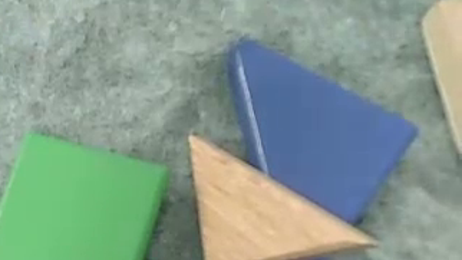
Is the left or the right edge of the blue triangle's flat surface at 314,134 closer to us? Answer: left
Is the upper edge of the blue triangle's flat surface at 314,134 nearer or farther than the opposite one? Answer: farther
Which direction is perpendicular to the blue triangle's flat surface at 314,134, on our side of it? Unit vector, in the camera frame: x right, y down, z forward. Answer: x=0.23, y=-0.38, z=-0.89
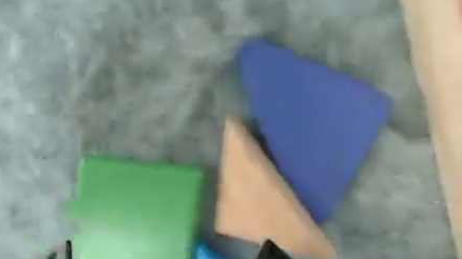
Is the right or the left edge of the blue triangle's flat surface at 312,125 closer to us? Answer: left
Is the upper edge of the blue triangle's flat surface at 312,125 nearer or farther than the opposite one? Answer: nearer
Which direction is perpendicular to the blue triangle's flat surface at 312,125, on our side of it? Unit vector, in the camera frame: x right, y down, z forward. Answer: x=0.17, y=0.17, z=-0.97
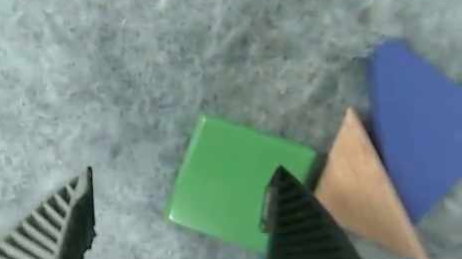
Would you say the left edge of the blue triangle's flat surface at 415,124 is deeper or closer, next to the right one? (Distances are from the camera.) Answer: closer
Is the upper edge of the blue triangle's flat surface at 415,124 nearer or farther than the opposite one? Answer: nearer
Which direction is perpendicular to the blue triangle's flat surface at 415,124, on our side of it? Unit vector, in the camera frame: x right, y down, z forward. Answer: x=0.13, y=0.20, z=-0.97
